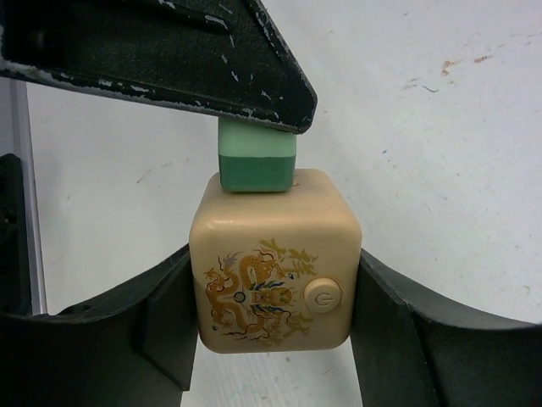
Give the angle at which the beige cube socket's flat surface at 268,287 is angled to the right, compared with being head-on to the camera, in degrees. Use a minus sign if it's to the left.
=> 2
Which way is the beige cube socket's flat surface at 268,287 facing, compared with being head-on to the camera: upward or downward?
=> Down.
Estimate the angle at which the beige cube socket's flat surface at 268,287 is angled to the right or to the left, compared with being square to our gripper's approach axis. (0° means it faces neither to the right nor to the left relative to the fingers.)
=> Right by 4 deg.
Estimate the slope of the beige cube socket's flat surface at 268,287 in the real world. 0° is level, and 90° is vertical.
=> 44 deg.
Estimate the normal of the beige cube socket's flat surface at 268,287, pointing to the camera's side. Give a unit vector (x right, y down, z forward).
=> x=0.04, y=0.28, z=-0.96
